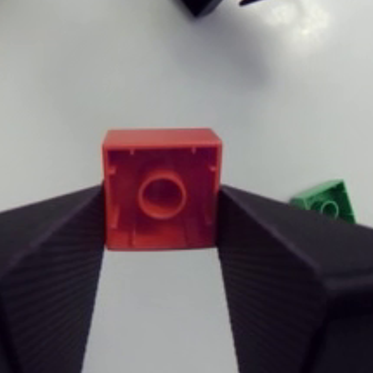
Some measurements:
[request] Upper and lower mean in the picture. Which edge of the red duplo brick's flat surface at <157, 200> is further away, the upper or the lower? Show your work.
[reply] Normal (right, down, forward): (0.09, 0.34, -0.94)
Result: the lower edge
